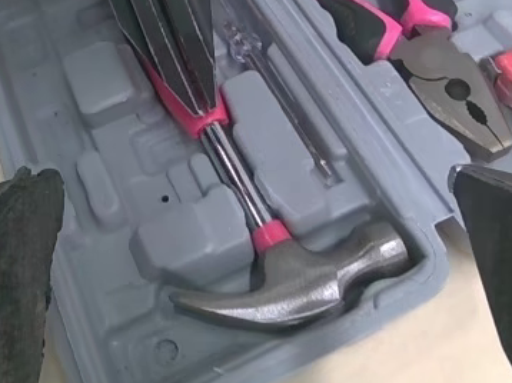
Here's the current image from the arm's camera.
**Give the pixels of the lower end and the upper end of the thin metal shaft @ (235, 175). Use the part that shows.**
(265, 224) and (207, 126)

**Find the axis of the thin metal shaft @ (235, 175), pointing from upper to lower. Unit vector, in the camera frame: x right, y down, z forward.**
(0.48, 0.80, -0.36)

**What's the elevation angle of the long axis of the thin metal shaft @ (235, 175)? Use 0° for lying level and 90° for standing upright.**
1 deg

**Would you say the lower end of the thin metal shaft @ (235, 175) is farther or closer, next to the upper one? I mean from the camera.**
closer

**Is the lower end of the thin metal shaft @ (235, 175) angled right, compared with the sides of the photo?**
yep

